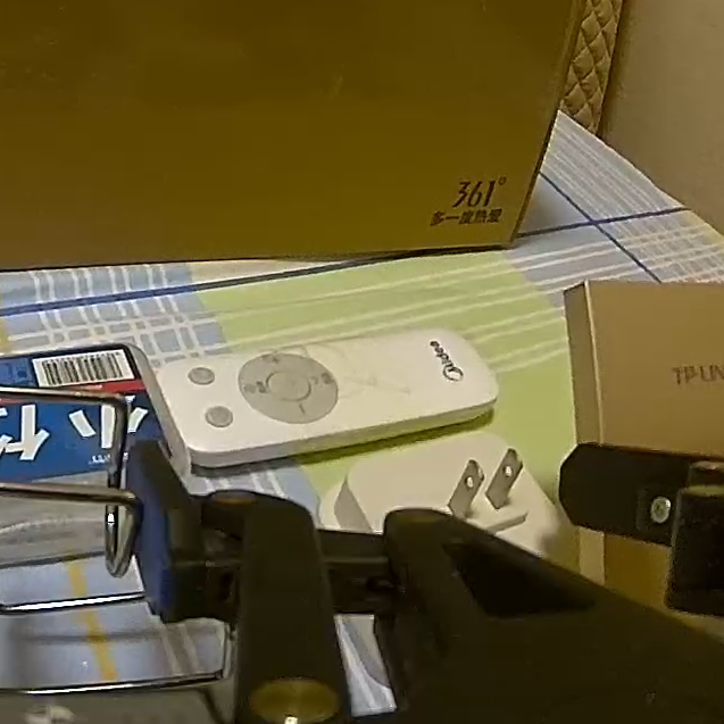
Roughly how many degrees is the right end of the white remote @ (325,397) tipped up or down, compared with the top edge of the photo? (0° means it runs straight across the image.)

up by 8°

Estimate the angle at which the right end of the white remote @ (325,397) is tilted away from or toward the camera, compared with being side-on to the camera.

away from the camera by 26°

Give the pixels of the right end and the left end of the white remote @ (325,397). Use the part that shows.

(494,369) and (154,419)

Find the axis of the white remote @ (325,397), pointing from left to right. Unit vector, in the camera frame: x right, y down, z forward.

[0.88, -0.11, 0.46]

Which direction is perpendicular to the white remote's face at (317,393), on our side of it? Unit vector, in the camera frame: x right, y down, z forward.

[0.24, -0.73, -0.64]

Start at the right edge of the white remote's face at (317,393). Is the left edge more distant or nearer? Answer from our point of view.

nearer

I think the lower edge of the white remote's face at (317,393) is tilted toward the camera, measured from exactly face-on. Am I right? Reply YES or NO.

YES

